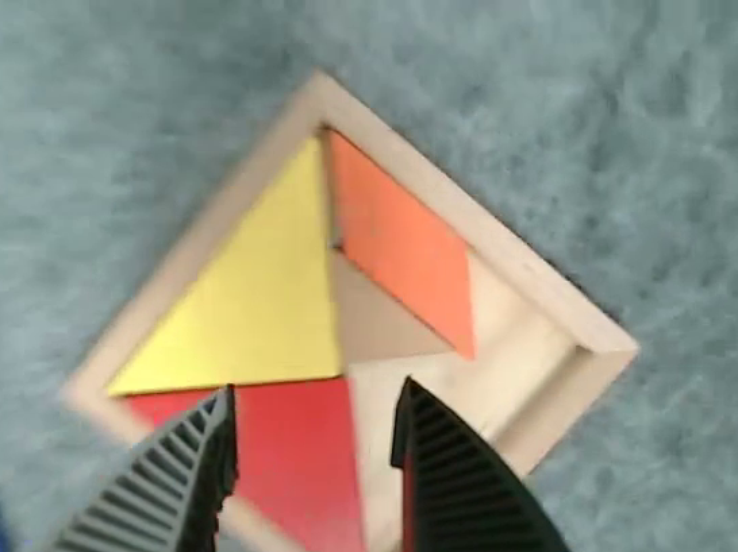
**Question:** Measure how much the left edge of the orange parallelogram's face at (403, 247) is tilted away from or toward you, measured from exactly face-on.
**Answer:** 8 degrees toward.

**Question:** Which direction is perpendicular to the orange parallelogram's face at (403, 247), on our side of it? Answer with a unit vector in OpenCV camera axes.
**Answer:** (0.08, 0.03, -1.00)

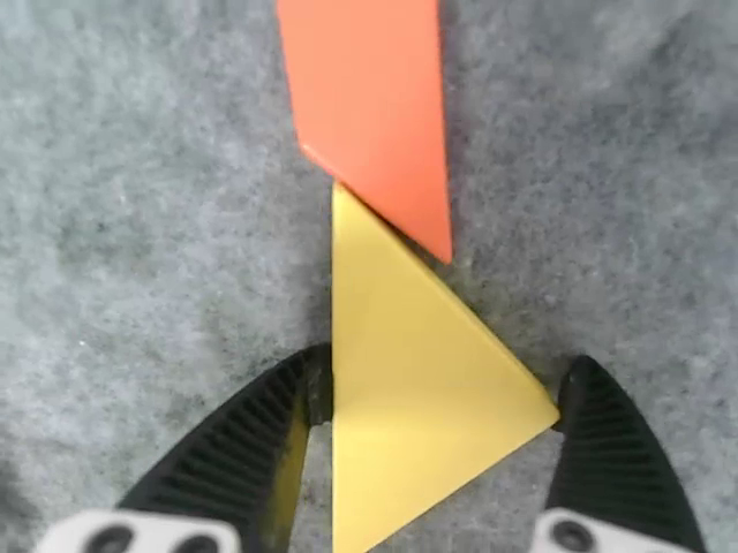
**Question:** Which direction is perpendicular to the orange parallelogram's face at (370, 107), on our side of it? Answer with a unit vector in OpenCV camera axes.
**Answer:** (0.00, 0.41, -0.91)

